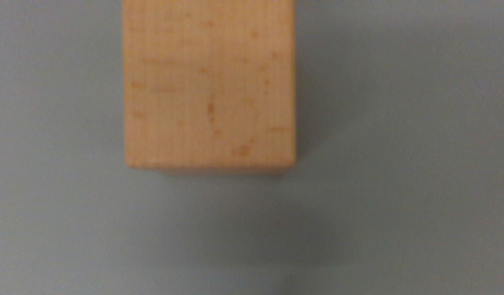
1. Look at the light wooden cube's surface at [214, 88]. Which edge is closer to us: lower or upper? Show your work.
Normal (right, down, forward): x=0.01, y=-0.09, z=-1.00
Result: lower
